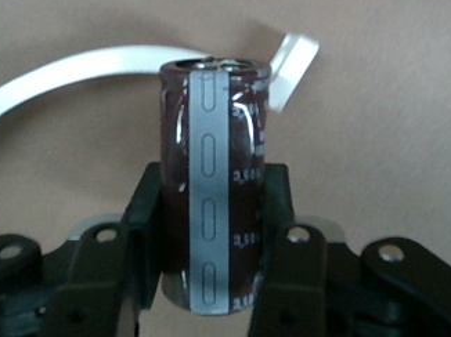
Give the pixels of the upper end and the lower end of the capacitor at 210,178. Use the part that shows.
211,58 and 209,314

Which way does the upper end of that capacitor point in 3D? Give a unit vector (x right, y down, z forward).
[0.00, -0.94, -0.33]

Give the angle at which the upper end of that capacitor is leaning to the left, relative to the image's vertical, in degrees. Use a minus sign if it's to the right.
0

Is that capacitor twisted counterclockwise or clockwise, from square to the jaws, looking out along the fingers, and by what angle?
CW by 2 degrees

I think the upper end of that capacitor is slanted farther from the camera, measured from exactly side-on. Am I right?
No

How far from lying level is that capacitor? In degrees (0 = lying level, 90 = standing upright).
2 degrees

